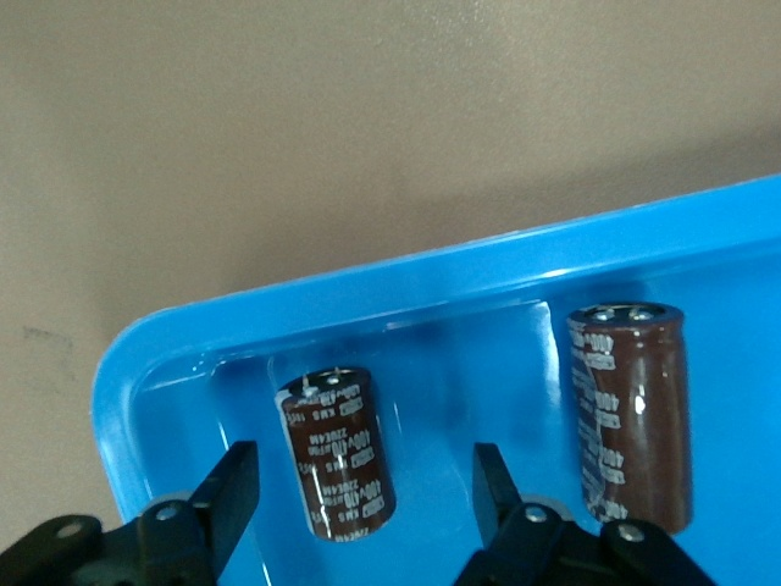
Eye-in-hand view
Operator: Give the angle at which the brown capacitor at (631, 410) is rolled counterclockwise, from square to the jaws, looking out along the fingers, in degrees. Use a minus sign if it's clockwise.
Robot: 8
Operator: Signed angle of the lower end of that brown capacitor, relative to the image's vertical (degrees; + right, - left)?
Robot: 4
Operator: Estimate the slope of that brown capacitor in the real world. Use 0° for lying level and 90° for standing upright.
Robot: 0°
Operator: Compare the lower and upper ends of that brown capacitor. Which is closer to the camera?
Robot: upper
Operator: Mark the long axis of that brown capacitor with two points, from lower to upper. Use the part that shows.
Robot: (640, 528) and (623, 302)
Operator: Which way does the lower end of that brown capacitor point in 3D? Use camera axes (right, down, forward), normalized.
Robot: (0.15, 0.98, 0.14)
